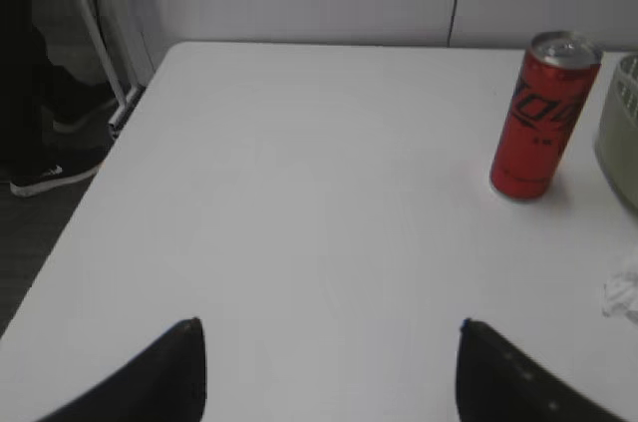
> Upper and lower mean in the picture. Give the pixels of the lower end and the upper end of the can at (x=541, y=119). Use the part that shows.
(x=512, y=197) and (x=572, y=32)
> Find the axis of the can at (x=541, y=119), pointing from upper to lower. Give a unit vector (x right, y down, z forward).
(-0.07, 0.82, 0.57)
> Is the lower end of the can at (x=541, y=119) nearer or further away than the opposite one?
Further away.
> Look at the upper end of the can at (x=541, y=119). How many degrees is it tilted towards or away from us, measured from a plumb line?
13° away.
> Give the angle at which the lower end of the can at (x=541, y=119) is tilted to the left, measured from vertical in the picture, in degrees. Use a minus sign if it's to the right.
20
